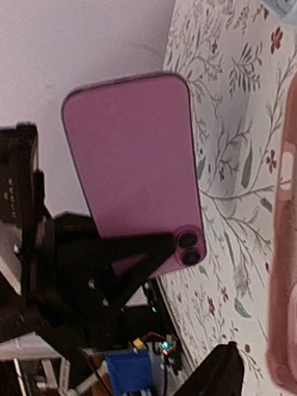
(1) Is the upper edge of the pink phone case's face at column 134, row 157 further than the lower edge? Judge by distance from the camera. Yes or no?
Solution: no
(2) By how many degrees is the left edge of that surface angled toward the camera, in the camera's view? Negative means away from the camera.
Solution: 4
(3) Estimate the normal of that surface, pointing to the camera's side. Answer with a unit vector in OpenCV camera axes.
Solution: [0.11, 0.59, -0.80]
